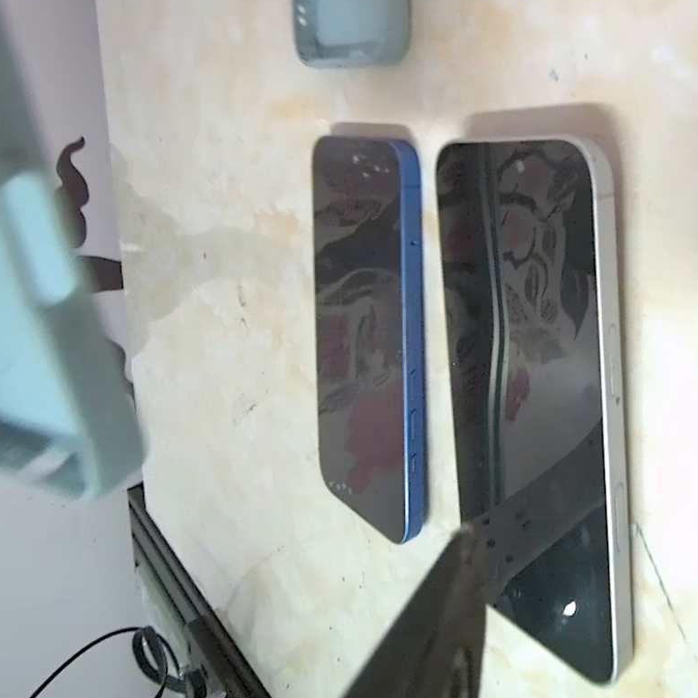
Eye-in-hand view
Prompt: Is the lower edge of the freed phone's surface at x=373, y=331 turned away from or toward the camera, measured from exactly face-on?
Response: Away from the camera.

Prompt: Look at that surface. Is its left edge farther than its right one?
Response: Yes.

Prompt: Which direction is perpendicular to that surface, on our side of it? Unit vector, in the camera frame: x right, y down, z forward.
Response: [-0.87, 0.20, -0.45]

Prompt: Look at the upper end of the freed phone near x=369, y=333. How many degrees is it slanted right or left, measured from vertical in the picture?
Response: 1° left.

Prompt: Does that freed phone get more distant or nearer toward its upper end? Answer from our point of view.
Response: Nearer.

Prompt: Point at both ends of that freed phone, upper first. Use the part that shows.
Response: x=365, y=135 and x=373, y=549

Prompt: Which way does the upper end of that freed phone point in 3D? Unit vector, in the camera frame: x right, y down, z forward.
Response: [-0.06, -0.95, -0.30]

